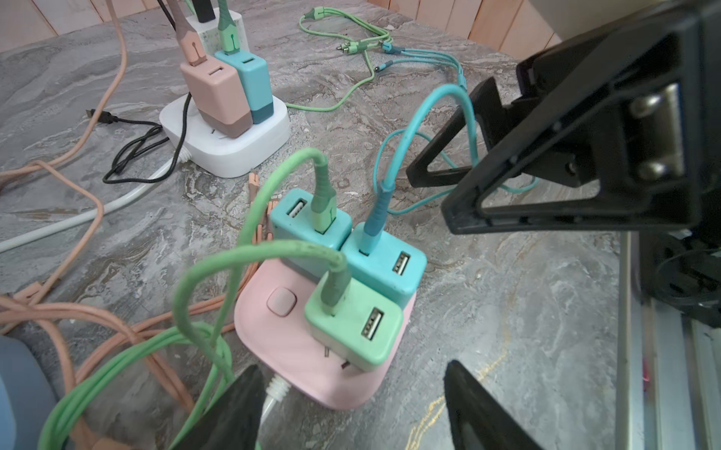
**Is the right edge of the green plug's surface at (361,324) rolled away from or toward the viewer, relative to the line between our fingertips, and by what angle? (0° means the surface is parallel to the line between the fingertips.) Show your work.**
Normal (right, down, forward): x=0.08, y=-0.52, z=-0.85
Line between the fingertips: x=1.00, y=0.00, z=0.04
Result: 3 degrees away

